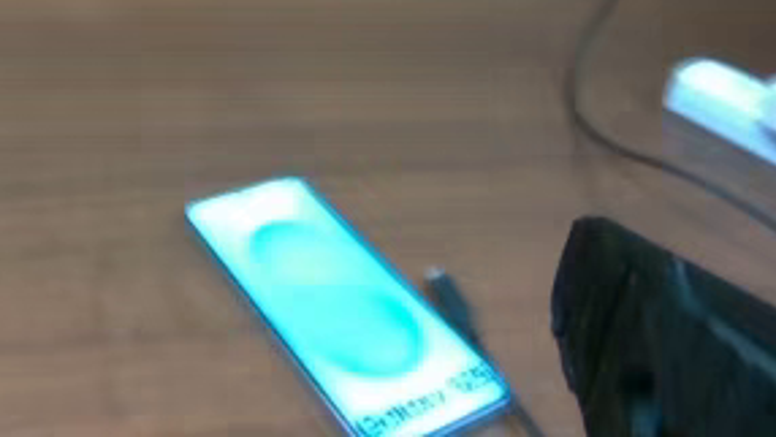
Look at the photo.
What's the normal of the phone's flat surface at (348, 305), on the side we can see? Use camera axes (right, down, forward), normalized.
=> (0.18, -0.76, -0.62)
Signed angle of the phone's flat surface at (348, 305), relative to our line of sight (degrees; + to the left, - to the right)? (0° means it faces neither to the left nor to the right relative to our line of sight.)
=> -14
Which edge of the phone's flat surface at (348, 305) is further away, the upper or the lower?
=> upper
